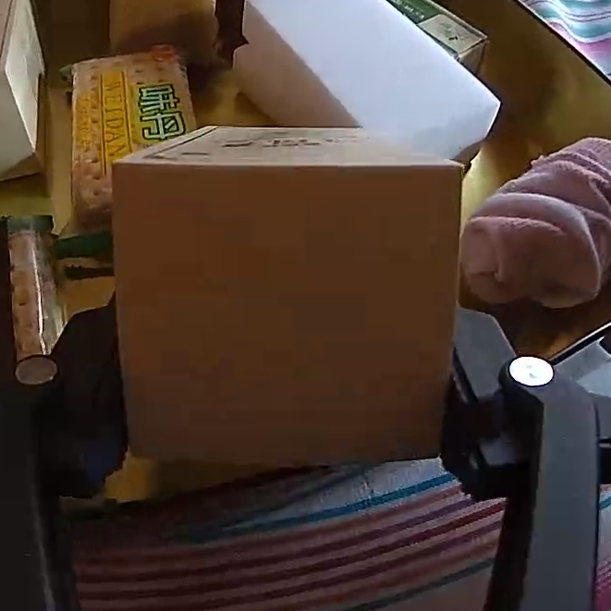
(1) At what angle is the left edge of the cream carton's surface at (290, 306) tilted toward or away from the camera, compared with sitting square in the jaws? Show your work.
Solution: Normal (right, down, forward): [0.00, 0.33, -0.94]
Line between the fingertips: [1.00, -0.01, 0.06]
Result: 3 deg away from the camera
